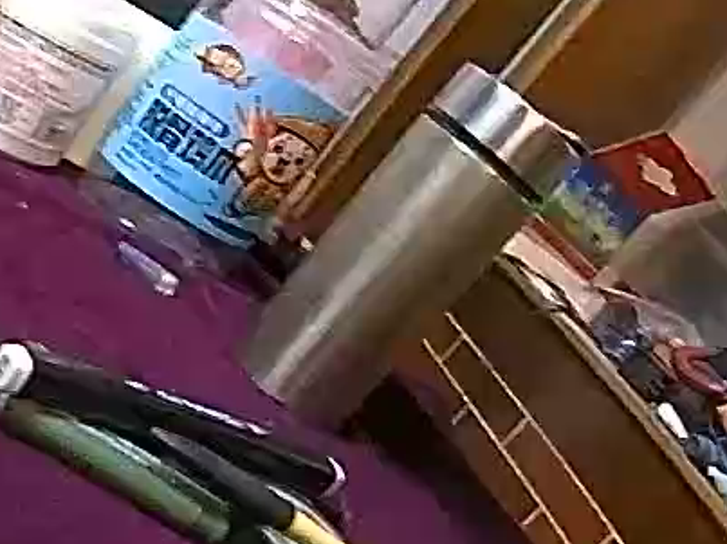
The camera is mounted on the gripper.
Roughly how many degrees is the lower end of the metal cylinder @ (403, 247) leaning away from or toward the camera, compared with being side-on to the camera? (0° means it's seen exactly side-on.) Away from the camera by 5°.
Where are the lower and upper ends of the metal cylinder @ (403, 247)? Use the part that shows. (274, 397) and (530, 101)
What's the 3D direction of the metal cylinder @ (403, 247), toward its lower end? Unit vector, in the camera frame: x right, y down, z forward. [-0.64, 0.76, 0.12]
